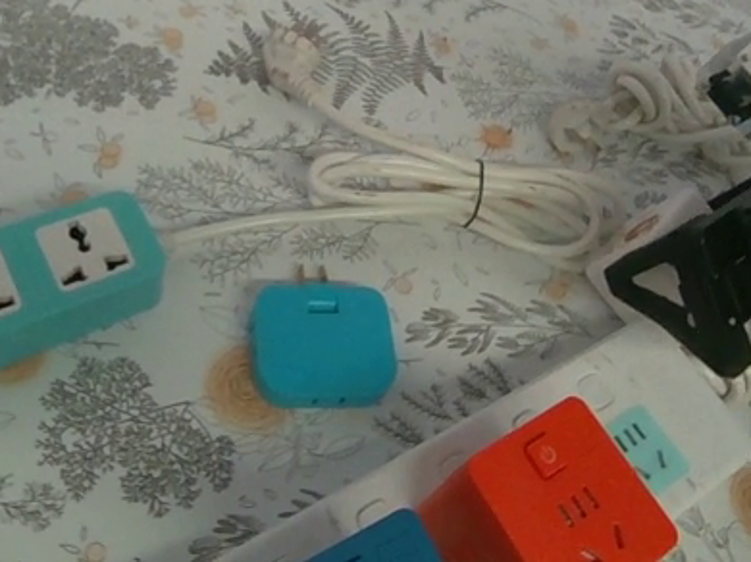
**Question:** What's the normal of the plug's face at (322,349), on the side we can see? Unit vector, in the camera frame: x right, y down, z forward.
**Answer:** [0.29, -0.47, -0.83]

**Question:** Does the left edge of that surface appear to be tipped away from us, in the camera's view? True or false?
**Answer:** false

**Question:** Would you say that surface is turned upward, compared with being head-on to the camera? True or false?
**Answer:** true

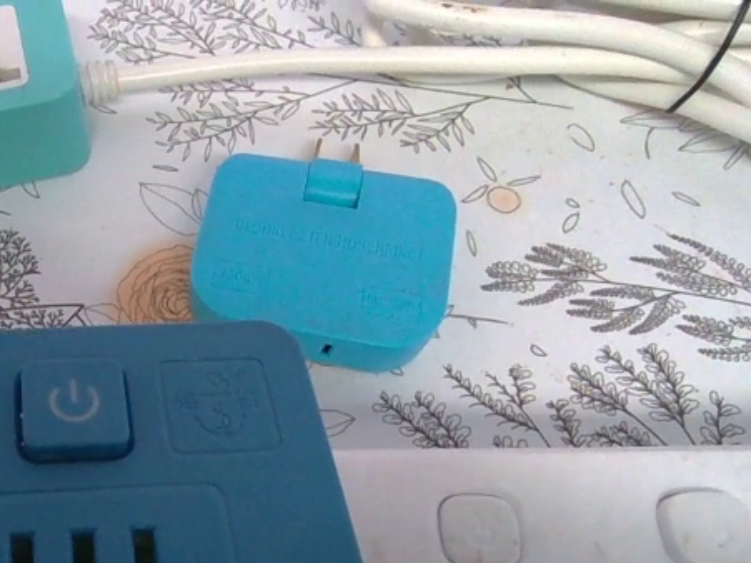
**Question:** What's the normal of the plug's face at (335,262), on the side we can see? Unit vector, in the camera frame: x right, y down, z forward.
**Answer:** [0.23, -0.51, -0.83]

